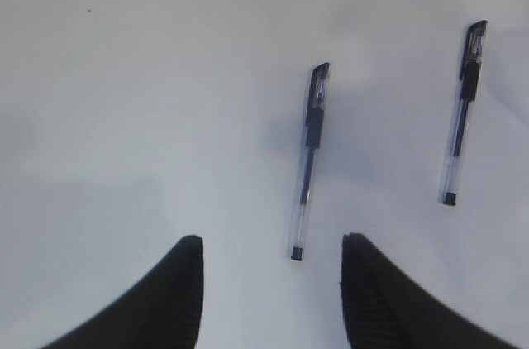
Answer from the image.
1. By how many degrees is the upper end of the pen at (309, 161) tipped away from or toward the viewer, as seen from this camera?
8° away
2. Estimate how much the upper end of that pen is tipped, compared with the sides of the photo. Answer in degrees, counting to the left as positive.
-7
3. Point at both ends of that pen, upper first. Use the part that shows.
(321, 62) and (297, 260)
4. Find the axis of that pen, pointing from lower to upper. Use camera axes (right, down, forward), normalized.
x=0.13, y=-0.99, z=0.09
